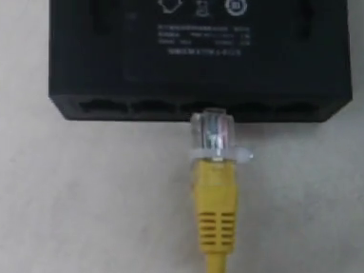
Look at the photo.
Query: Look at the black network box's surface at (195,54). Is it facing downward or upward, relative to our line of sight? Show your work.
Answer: Normal (right, down, forward): [0.03, -0.25, -0.97]
Result: Upward
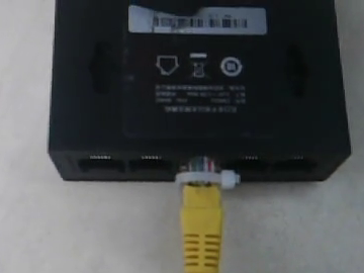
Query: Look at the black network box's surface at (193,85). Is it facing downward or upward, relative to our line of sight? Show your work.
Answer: Normal (right, down, forward): [0.04, -0.37, -0.93]
Result: Upward
